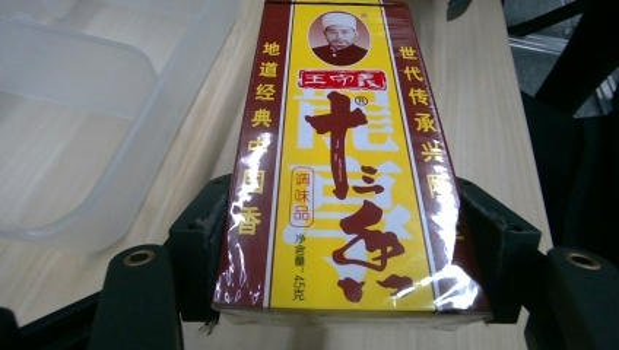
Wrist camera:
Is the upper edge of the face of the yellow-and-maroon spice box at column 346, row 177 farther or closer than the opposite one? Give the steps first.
Normal (right, down, forward): x=0.01, y=-0.48, z=-0.87
Result: Farther
